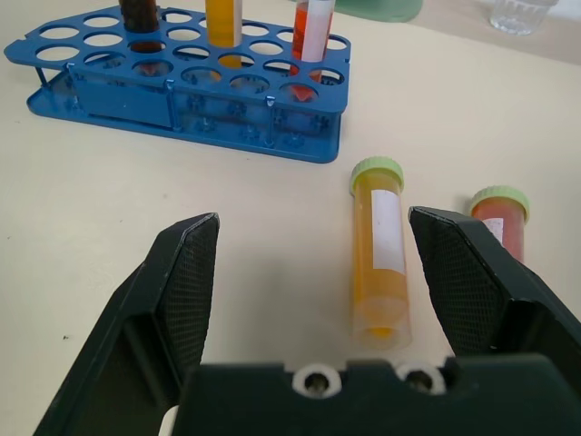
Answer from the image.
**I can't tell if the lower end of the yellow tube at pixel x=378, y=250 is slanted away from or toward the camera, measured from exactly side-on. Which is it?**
toward the camera

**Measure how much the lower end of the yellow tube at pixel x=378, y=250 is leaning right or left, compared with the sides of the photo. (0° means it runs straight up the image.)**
2° right

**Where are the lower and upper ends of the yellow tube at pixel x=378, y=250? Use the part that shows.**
x=381, y=348 and x=374, y=157

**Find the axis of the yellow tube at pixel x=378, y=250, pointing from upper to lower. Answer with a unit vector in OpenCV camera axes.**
x=-0.11, y=0.81, z=-0.58

